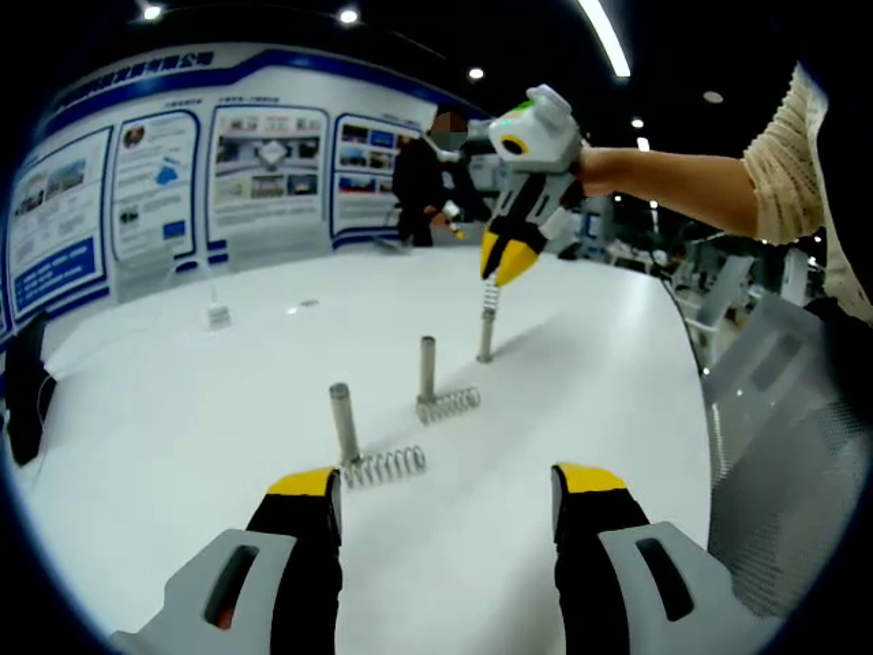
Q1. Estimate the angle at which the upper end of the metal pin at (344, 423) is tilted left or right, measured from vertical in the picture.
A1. Left by 11°

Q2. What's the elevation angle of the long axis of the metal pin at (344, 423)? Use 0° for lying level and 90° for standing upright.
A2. 90°

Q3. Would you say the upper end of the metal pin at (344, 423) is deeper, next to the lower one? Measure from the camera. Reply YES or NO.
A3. NO

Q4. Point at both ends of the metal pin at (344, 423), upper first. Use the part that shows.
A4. (337, 382) and (352, 462)

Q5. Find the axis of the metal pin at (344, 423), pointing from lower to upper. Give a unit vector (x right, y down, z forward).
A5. [0.04, -0.93, -0.37]

